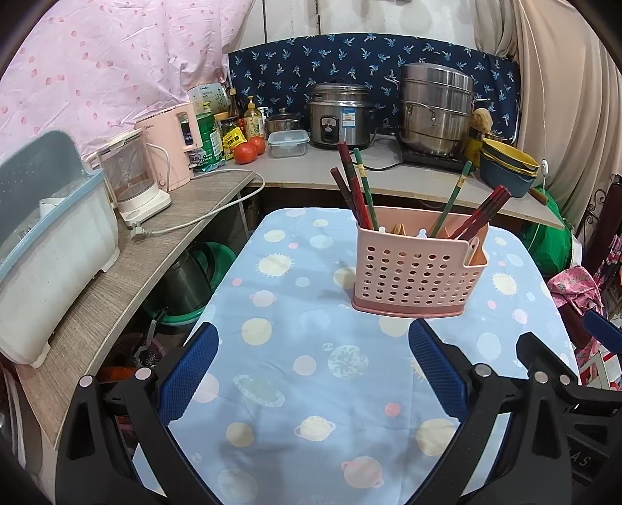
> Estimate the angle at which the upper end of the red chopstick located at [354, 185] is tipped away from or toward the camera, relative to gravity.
7 deg toward
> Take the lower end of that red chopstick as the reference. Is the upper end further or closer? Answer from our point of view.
closer
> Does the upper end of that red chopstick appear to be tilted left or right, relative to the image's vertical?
left
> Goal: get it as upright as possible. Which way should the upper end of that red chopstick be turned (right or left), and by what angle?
turn it 16 deg right
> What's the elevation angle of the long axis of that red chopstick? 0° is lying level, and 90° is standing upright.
73 deg
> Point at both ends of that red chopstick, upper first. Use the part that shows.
[340, 141] and [367, 230]
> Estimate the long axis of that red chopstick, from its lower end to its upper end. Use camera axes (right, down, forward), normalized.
x=-0.35, y=-0.67, z=-0.65
